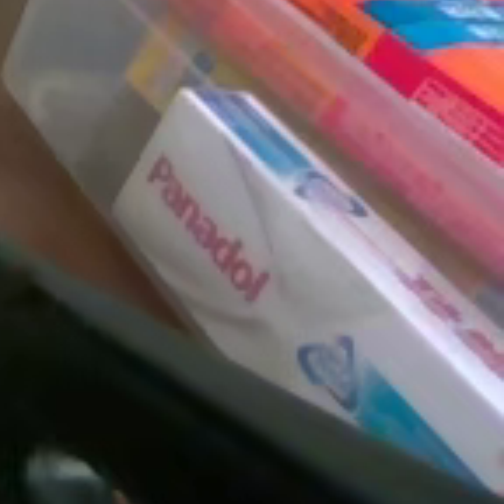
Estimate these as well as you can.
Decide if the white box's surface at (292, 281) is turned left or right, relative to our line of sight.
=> Left.
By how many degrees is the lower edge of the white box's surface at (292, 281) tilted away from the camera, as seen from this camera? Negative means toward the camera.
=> 8
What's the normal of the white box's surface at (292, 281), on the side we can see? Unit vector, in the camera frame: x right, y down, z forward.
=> [-0.75, 0.08, -0.66]
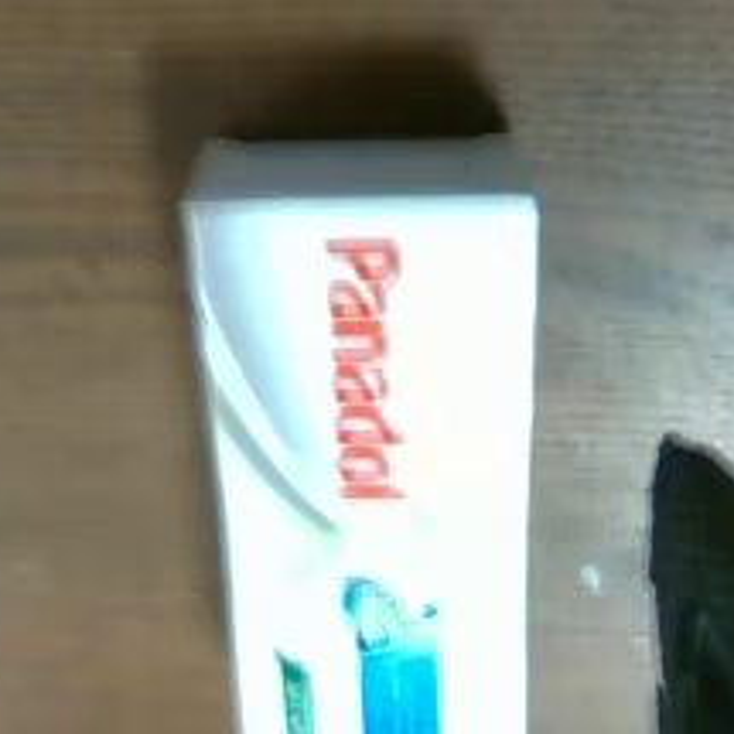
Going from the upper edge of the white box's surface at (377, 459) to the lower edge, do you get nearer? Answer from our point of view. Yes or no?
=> No.
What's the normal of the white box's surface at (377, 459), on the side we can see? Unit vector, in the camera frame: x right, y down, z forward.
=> [0.02, 0.56, -0.83]
